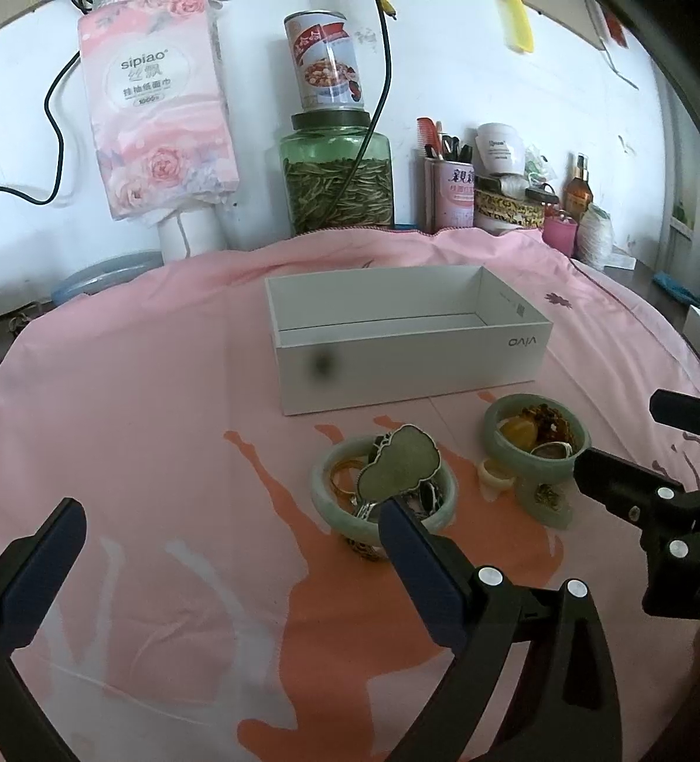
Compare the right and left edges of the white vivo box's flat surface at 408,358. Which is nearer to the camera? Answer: left
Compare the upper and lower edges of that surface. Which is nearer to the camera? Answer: upper
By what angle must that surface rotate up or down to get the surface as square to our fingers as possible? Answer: turn it 25 degrees up
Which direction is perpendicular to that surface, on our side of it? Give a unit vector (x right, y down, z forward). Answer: x=0.24, y=0.61, z=-0.76
